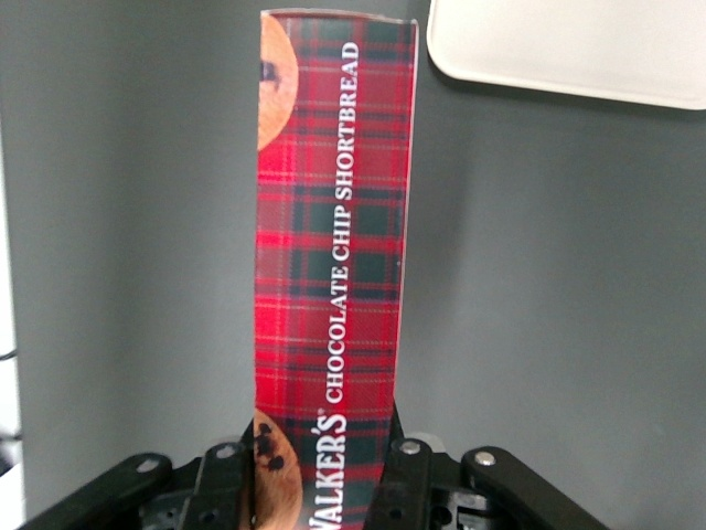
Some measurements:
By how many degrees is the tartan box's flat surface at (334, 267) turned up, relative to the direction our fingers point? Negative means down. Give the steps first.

Normal (right, down, forward): [0.00, 0.07, -1.00]
Fingers: [0.00, -0.15, 0.99]
Result: 5

